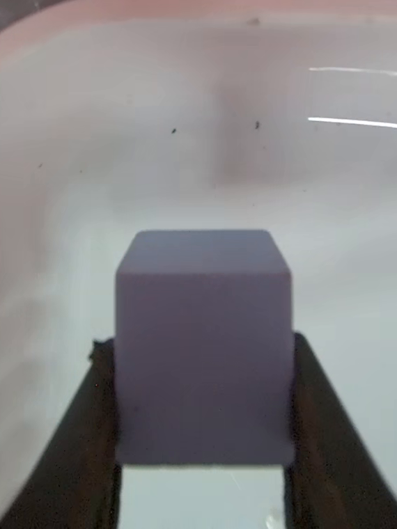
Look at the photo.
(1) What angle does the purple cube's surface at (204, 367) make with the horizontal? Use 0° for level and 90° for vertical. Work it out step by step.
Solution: Normal (right, down, forward): x=0.00, y=0.25, z=-0.97
Up: x=-0.04, y=0.19, z=-0.98
Result: 4°
